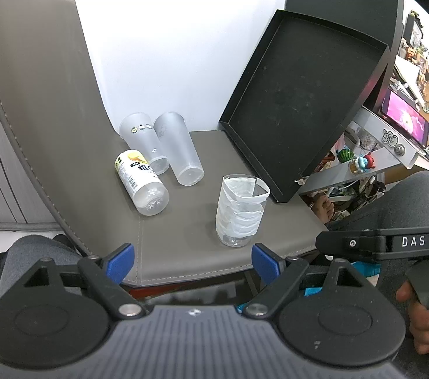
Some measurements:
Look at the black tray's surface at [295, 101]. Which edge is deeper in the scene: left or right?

the left edge

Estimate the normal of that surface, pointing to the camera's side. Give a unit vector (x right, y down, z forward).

(-0.84, -0.08, -0.54)

